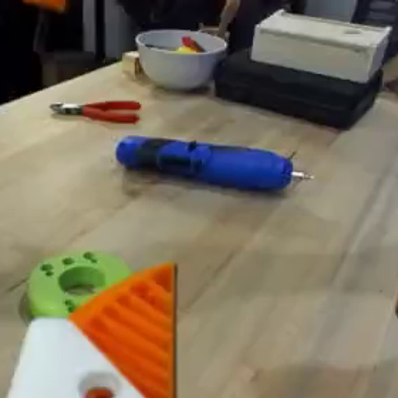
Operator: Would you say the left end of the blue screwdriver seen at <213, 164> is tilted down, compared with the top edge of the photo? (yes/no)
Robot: No.
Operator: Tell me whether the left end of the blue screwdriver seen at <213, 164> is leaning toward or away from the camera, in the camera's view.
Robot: Away from the camera.
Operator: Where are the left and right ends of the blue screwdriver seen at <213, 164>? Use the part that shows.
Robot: <117, 148> and <311, 180>
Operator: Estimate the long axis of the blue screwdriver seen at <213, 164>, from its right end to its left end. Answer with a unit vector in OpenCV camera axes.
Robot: x=-0.97, y=-0.18, z=0.16
